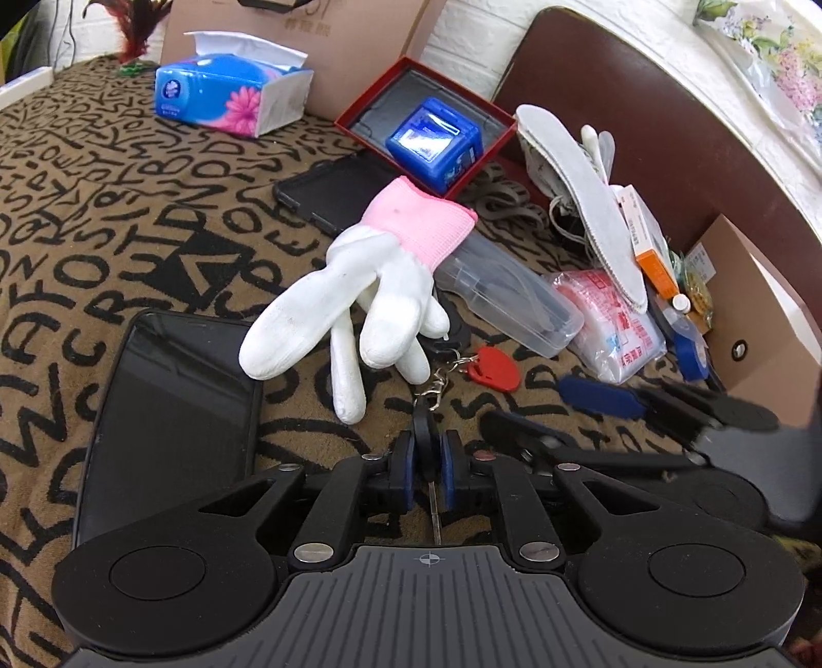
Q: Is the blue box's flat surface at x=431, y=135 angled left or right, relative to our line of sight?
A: left
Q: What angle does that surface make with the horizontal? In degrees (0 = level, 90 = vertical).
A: 54°
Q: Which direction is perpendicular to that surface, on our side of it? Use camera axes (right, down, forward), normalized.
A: x=-0.20, y=0.05, z=-0.98
